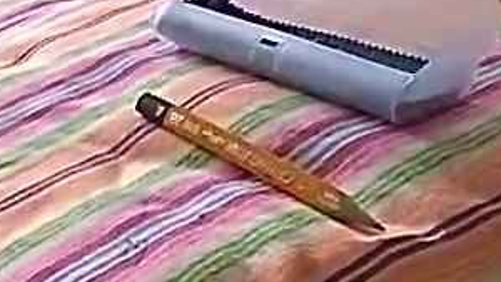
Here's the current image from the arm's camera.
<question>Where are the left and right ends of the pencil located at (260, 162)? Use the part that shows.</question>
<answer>(137, 98) and (383, 230)</answer>
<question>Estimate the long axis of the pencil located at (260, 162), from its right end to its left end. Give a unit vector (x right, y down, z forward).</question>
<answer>x=-0.64, y=-0.35, z=0.68</answer>
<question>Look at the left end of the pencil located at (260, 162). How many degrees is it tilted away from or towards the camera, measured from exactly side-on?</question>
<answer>43 degrees away</answer>
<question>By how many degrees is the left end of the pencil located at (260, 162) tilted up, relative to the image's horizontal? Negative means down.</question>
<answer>28</answer>
